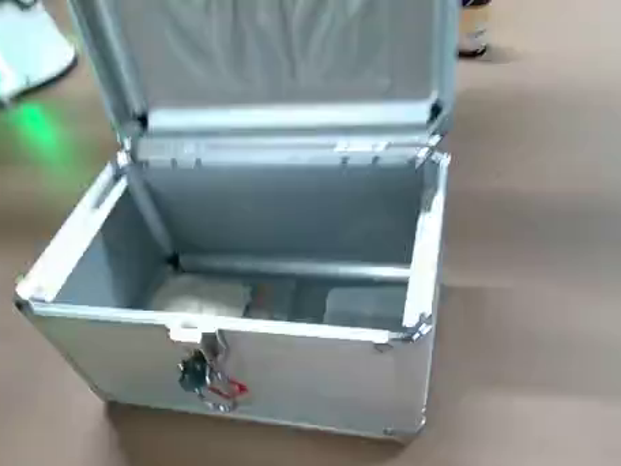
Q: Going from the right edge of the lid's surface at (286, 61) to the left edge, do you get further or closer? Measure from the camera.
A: Further
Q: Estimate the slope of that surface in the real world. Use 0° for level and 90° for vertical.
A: 85 deg
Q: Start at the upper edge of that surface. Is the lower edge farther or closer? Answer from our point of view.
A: Farther
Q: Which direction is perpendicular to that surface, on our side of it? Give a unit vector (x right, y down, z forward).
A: [-0.20, 0.62, -0.76]
